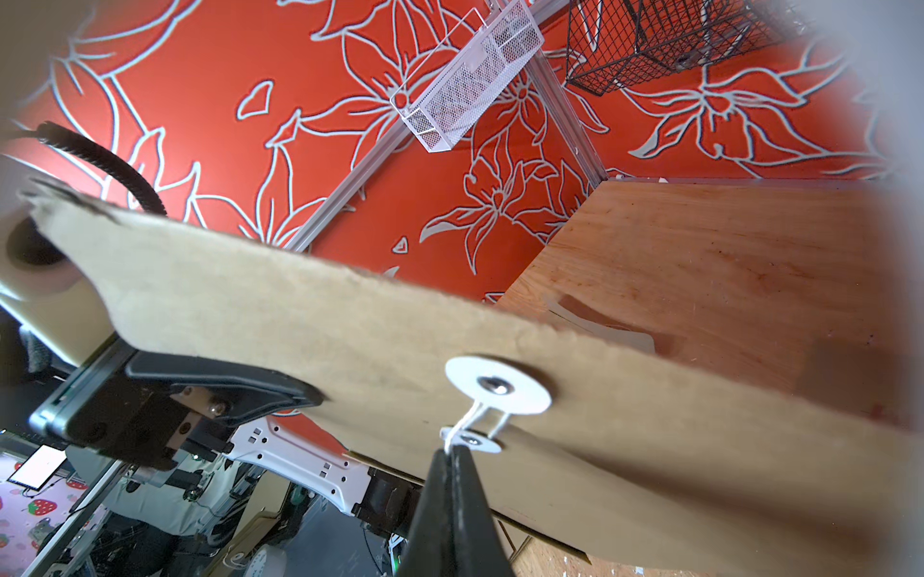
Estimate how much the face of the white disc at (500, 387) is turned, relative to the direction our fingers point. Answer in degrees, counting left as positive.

18

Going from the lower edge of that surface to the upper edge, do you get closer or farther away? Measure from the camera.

closer

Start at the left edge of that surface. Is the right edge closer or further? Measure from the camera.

closer

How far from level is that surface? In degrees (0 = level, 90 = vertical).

90°

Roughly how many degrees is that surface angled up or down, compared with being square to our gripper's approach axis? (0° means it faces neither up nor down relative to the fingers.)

22° down

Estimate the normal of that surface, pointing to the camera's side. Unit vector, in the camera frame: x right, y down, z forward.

(-0.29, 0.73, -0.62)

